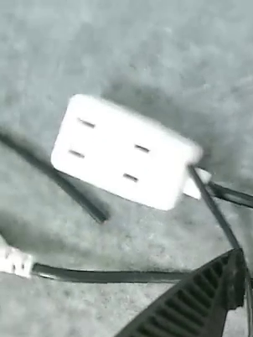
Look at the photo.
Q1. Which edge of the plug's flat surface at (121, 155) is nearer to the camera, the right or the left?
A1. Right

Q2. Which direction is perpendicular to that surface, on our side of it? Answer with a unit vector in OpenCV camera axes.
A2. (-0.32, 0.11, -0.94)

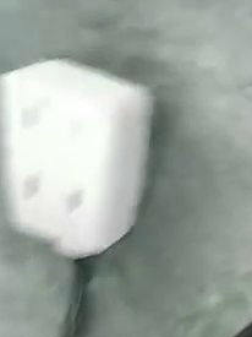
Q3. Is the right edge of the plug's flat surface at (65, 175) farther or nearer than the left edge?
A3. Nearer

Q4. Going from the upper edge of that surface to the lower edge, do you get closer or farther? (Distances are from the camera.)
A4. Farther

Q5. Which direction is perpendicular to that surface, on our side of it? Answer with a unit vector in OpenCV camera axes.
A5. (-0.42, 0.32, -0.85)

